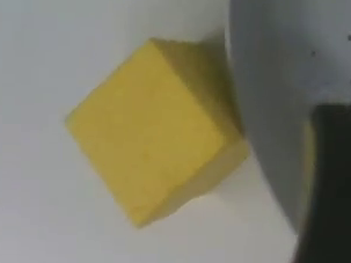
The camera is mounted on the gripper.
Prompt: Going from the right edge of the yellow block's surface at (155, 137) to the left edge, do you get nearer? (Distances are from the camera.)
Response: no

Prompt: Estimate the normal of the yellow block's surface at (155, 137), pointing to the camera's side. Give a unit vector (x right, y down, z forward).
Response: (-0.37, 0.04, -0.93)

